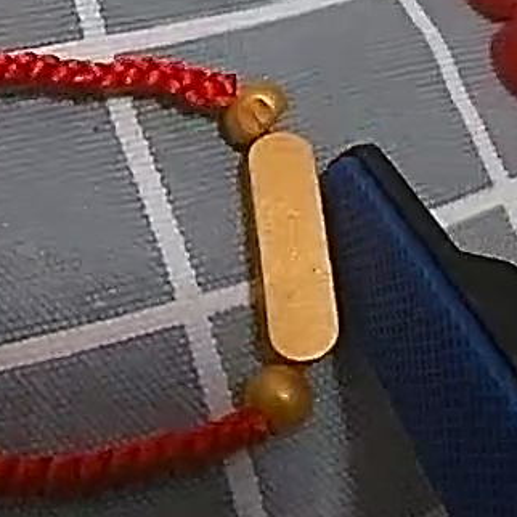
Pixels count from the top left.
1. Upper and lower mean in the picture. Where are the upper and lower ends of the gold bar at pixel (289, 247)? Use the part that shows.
(272, 131) and (303, 363)
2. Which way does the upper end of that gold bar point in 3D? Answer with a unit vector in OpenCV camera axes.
[-0.14, -0.96, 0.26]
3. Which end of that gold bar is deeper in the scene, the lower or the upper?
The upper end
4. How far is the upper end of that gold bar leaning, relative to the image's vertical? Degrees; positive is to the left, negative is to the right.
7
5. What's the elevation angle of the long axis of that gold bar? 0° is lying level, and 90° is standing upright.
4 deg
